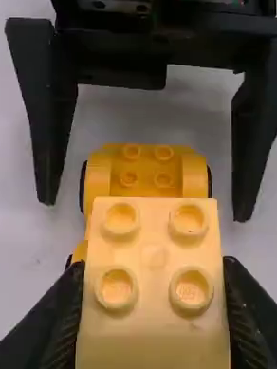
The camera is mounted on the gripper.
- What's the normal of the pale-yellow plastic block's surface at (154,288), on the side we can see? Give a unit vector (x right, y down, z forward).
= x=-0.05, y=-0.43, z=-0.90
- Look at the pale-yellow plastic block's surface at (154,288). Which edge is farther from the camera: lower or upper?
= the upper edge
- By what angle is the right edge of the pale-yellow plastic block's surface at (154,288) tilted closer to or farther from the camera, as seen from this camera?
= 1° closer to the camera
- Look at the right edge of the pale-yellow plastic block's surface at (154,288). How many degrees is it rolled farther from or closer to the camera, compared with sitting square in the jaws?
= 0°
